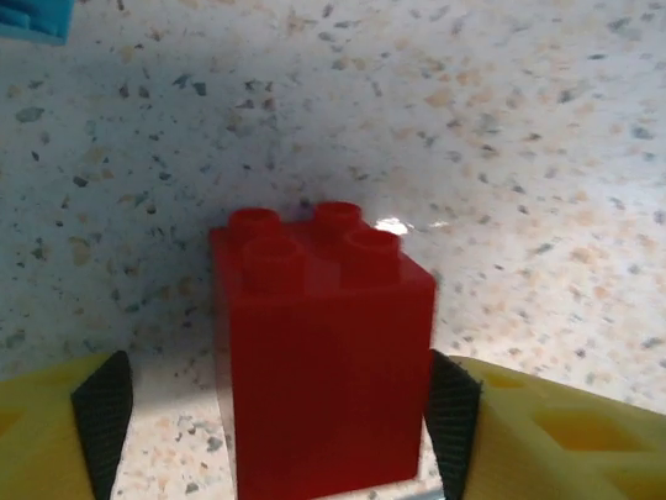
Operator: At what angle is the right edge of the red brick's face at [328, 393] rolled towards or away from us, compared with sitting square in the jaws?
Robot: 13 degrees away from us
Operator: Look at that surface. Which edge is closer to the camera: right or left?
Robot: the left edge
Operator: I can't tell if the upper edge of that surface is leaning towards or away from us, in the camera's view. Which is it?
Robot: towards us
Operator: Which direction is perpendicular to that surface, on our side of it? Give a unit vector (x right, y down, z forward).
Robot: (0.32, 0.36, -0.88)
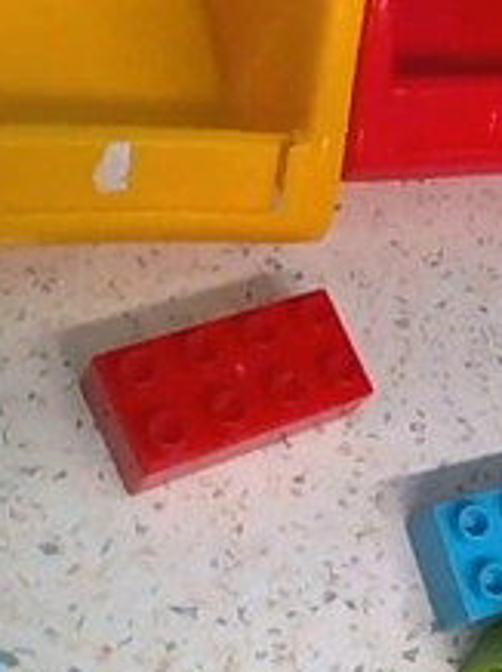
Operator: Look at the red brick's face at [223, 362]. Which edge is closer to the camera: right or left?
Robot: the left edge
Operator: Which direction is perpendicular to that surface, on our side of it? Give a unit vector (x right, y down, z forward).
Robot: (0.24, -0.35, -0.90)
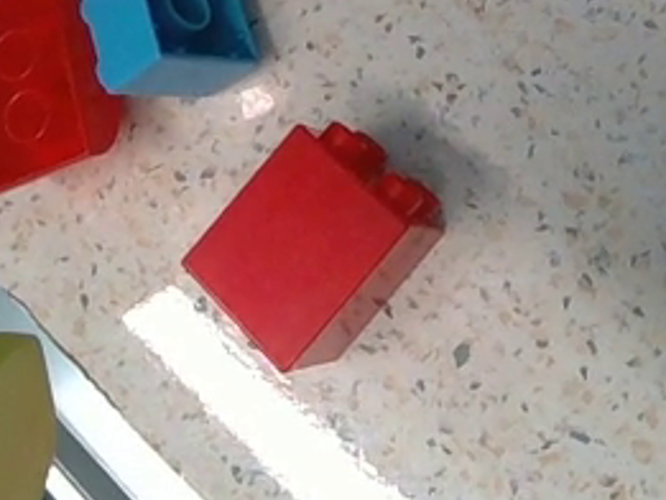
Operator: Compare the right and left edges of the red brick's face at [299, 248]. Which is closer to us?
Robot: the right edge
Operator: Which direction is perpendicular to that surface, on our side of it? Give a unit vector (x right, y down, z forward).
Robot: (-0.30, -0.01, -0.95)
